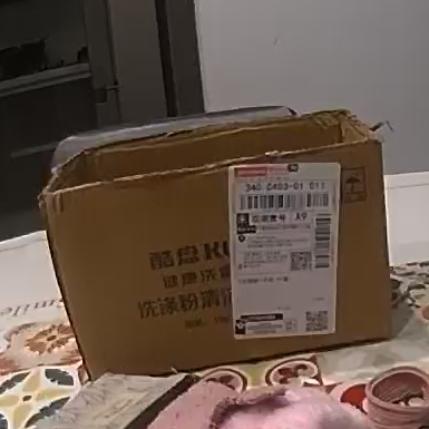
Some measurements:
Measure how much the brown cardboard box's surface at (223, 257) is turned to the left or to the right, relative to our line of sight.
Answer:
Right by 1 deg.
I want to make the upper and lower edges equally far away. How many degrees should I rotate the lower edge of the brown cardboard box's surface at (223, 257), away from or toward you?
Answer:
Turn it toward me by 21 deg.
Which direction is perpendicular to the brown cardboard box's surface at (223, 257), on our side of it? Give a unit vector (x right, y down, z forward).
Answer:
x=0.00, y=0.31, z=-0.95
